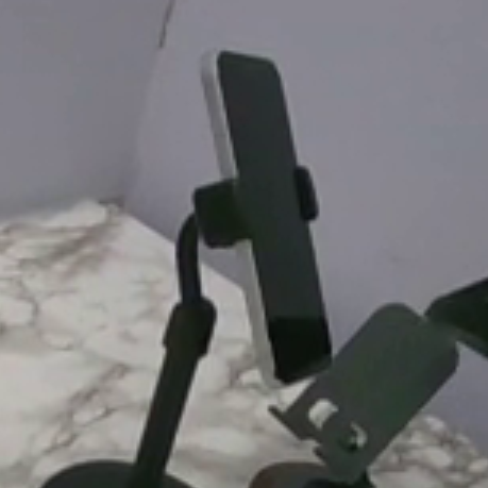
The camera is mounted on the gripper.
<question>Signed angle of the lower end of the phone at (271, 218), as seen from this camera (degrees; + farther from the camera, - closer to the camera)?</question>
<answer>-7</answer>
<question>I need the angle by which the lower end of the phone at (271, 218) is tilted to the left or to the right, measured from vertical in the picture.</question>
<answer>10° right.</answer>
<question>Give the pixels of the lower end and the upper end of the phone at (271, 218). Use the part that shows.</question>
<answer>(301, 381) and (239, 47)</answer>
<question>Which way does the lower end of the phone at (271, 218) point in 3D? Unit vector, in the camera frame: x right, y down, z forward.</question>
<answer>[0.19, 0.98, -0.11]</answer>
